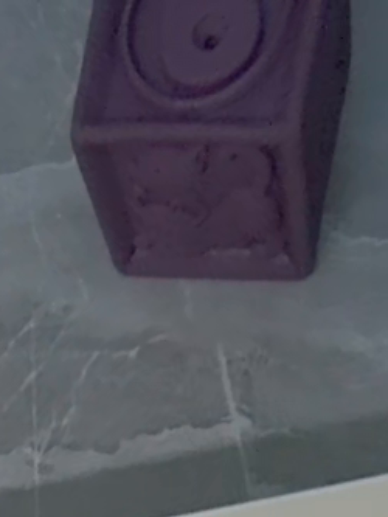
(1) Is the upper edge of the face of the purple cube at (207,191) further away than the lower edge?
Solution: Nope
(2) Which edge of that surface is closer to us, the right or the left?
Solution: The right edge
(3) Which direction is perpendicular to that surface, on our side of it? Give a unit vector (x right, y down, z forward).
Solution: x=-0.17, y=0.84, z=-0.51
